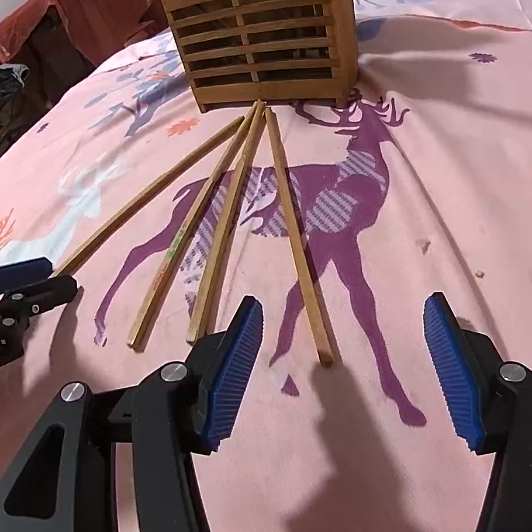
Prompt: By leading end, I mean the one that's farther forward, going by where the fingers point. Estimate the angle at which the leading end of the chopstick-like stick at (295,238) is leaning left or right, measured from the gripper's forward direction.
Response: 17 degrees left

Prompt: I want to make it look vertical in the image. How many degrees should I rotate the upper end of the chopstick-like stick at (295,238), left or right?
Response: turn it 13 degrees right

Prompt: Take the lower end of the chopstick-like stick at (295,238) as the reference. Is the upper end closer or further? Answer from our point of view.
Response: further

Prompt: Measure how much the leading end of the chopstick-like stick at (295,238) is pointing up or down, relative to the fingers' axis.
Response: 30 degrees up

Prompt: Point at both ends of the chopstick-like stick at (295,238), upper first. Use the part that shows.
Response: (269,109) and (327,366)

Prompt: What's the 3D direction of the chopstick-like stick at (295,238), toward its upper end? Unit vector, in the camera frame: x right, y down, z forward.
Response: (-0.11, -0.78, 0.62)

